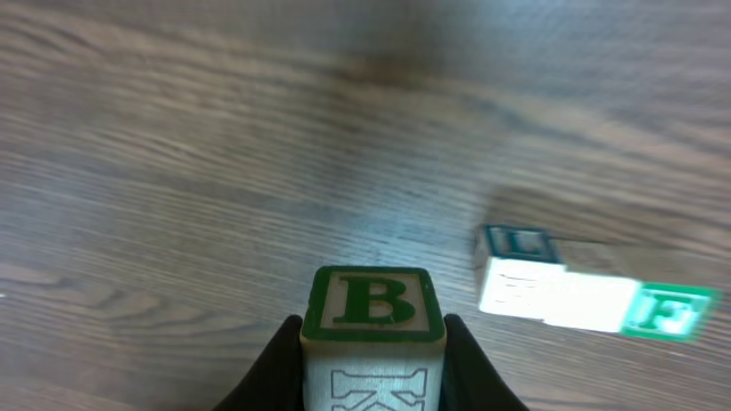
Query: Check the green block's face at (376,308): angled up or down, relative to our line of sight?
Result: up
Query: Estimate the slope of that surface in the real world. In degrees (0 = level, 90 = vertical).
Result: 86 degrees
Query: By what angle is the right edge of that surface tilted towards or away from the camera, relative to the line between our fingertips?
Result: 0 degrees
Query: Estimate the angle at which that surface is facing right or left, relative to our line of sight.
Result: right by 2 degrees
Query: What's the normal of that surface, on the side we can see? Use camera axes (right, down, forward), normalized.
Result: [0.00, -0.93, -0.38]
